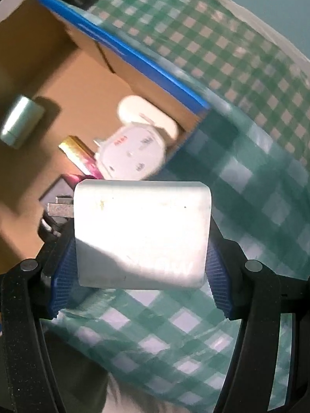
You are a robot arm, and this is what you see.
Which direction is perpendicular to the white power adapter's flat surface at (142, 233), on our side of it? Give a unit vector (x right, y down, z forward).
(0.08, 0.18, -0.98)
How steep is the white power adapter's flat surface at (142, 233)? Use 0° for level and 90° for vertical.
9°
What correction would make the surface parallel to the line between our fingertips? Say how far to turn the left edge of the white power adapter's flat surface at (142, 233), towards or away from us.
turn it away from us by 1°
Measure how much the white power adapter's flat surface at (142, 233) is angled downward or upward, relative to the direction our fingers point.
upward by 16°
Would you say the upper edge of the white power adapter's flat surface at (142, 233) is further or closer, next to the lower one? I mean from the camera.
closer
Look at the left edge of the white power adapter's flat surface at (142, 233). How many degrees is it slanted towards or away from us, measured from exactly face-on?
towards us by 2°
